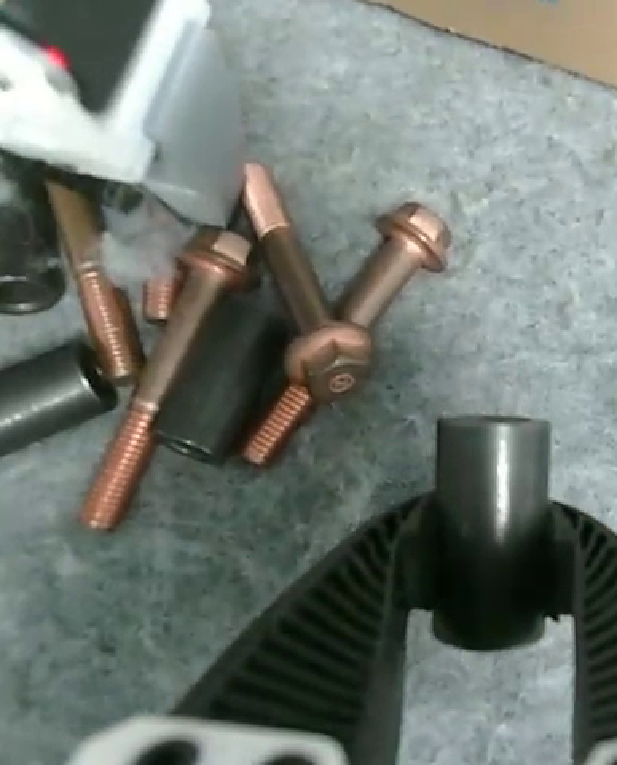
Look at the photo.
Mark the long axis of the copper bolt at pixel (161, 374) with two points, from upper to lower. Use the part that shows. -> (225, 230) and (91, 529)
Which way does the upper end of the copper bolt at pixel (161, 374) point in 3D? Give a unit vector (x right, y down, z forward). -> [0.34, -0.92, 0.19]
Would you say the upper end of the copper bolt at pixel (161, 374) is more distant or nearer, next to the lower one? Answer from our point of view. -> More distant.
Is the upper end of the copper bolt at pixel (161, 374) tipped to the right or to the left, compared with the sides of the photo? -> To the right.
